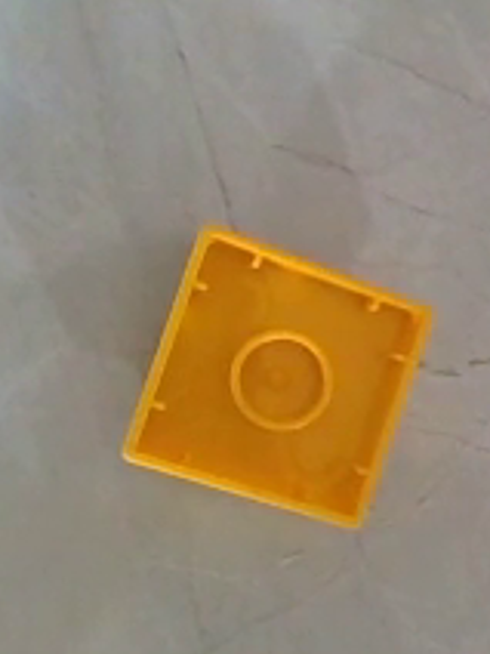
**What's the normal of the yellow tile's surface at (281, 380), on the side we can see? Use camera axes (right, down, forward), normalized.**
(0.06, -0.02, -1.00)

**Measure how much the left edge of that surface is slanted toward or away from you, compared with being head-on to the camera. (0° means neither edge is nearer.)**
Toward by 5°

